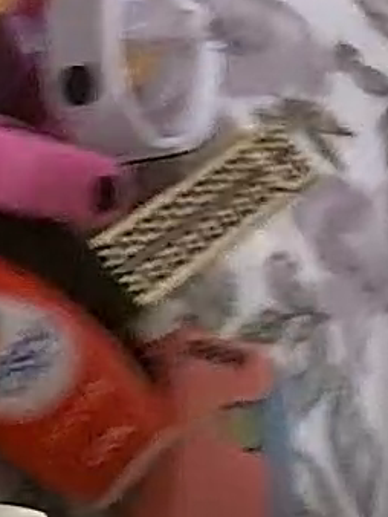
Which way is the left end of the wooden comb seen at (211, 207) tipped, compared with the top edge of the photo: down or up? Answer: Down.
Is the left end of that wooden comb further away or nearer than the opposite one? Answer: Nearer.
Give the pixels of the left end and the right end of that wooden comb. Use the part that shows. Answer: (112, 284) and (309, 131)
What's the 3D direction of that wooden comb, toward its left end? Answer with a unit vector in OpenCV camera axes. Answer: (-0.59, 0.47, -0.66)
